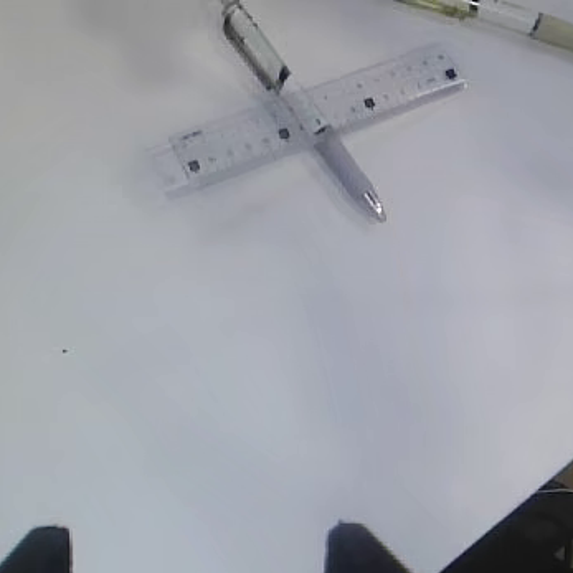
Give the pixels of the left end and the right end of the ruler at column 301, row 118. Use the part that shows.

column 156, row 171 and column 461, row 60

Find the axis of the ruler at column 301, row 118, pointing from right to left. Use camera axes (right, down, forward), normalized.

x=-0.91, y=0.34, z=-0.24

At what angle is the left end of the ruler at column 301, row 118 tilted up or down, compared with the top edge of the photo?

20 degrees down

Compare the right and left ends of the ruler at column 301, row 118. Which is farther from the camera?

right

